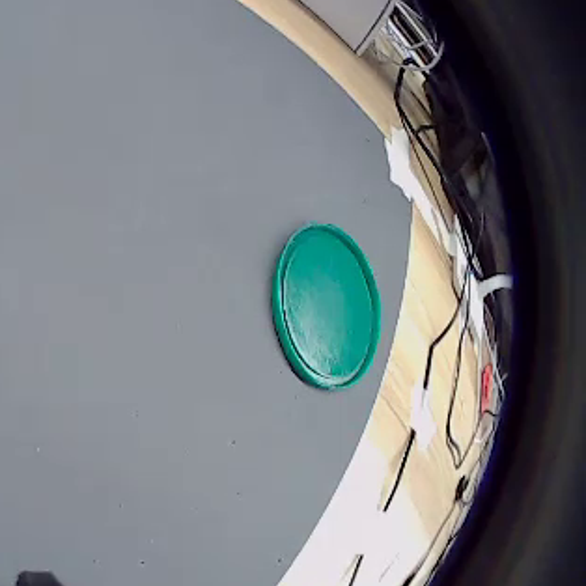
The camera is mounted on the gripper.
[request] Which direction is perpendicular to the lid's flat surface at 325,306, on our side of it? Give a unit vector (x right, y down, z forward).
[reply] x=0.55, y=-0.24, z=-0.80
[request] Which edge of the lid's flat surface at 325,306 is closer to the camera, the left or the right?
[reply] the left edge
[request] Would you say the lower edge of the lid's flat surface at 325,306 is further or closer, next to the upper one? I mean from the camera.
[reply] closer
